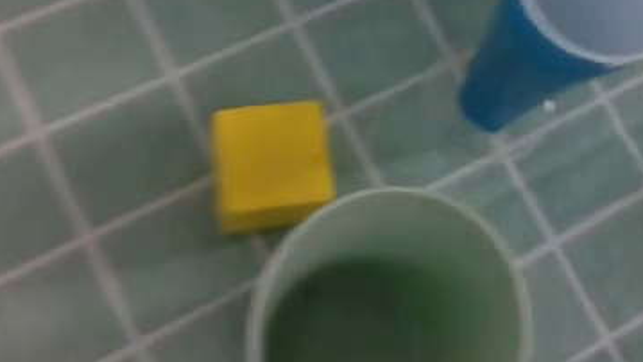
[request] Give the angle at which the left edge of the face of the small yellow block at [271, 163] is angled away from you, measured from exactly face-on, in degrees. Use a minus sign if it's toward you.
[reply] -3
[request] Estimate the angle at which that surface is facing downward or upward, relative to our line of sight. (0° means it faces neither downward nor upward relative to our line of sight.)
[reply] 16 degrees up
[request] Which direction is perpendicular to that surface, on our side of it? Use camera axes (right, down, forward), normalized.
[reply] [0.09, -0.26, -0.96]
